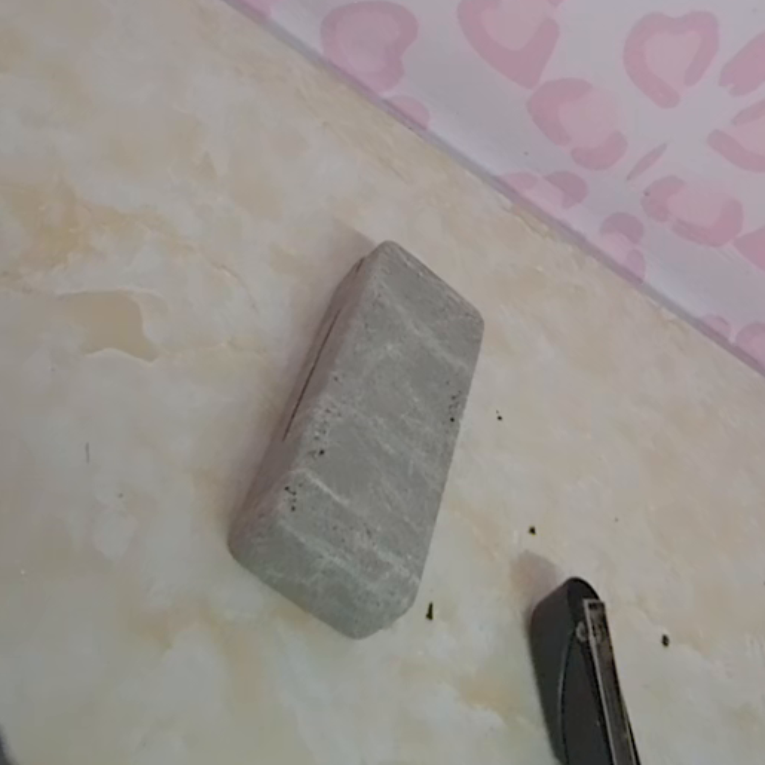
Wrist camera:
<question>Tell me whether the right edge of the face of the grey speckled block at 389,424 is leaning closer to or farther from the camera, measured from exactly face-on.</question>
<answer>farther from the camera</answer>
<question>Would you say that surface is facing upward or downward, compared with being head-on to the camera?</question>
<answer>upward</answer>
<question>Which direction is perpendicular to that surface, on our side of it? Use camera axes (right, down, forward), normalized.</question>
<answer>(0.58, -0.46, -0.67)</answer>
